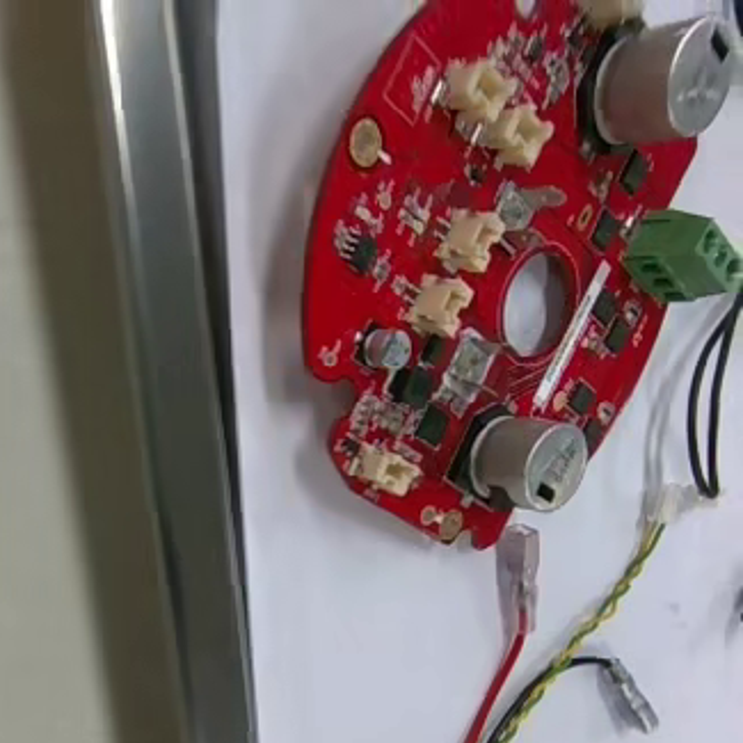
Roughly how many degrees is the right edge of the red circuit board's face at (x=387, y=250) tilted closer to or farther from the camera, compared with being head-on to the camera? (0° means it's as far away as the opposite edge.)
34 degrees farther from the camera
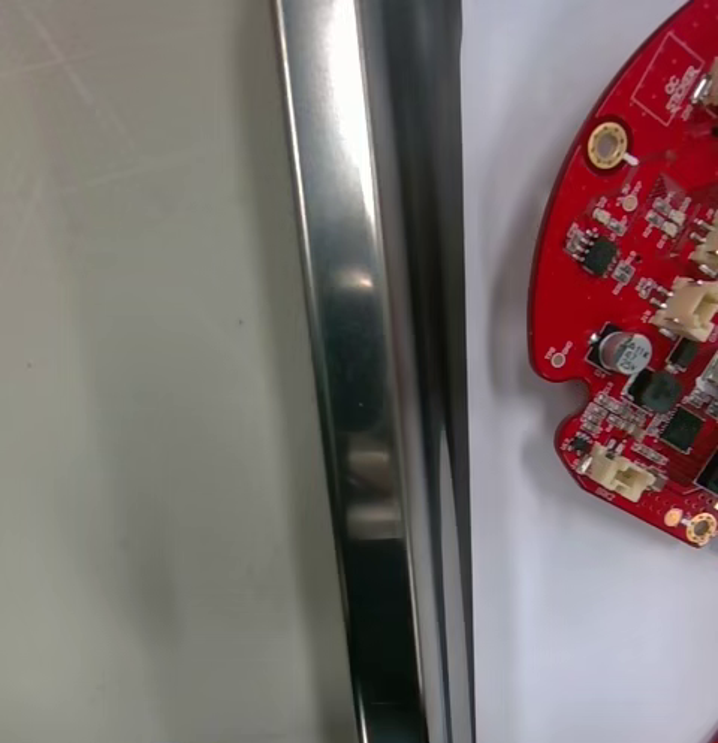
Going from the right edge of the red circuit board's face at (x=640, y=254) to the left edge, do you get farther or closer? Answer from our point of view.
Closer
